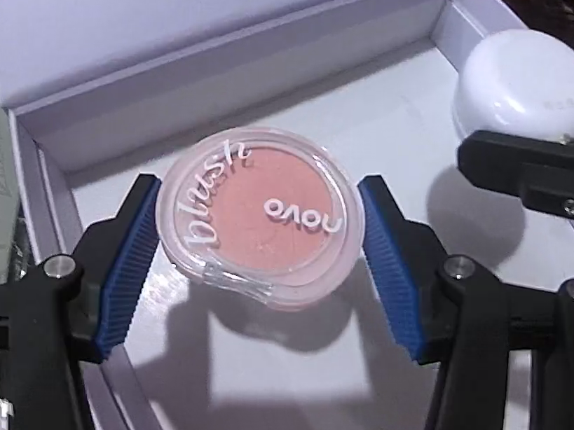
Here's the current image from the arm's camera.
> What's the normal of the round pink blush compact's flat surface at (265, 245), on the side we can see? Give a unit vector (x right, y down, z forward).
(0.23, -0.36, -0.90)
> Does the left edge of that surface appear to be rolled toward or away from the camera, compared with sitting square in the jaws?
toward
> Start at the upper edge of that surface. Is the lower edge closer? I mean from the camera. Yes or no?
yes
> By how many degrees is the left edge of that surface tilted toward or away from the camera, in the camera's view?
12° toward
